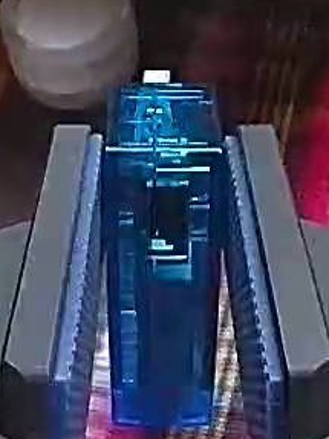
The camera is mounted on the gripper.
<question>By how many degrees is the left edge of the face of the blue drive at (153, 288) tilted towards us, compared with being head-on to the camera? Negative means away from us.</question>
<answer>-2</answer>
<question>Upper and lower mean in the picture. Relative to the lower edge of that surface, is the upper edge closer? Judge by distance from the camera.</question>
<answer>yes</answer>
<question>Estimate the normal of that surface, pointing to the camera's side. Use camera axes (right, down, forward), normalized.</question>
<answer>(-0.03, 0.36, -0.93)</answer>
